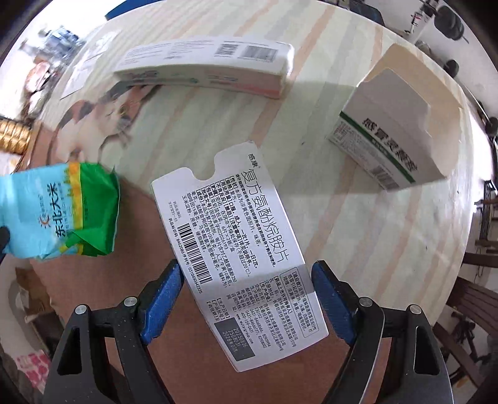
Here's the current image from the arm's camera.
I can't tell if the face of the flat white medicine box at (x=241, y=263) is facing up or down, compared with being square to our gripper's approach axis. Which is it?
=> up
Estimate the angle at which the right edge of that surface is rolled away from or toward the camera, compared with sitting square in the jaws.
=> away by 2°
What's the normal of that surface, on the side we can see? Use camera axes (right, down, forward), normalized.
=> x=0.04, y=-0.12, z=-0.99
